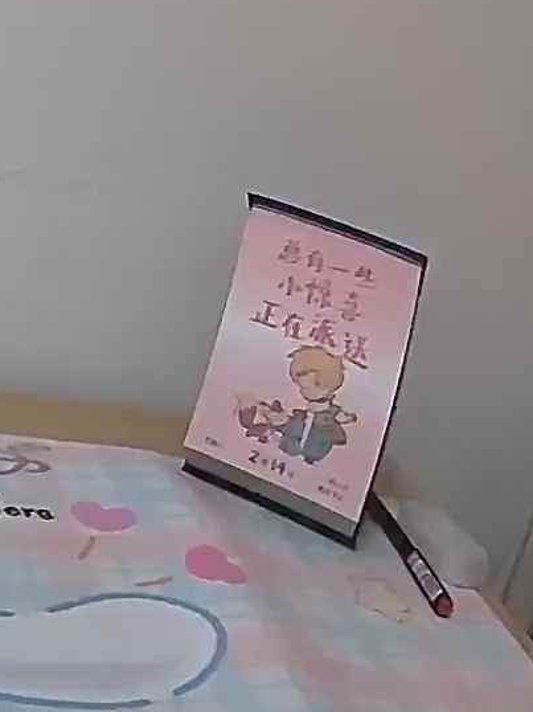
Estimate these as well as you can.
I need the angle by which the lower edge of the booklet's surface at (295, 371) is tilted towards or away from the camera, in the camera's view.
18° towards

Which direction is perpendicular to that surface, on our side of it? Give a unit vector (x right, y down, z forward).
x=-0.06, y=-0.32, z=-0.95

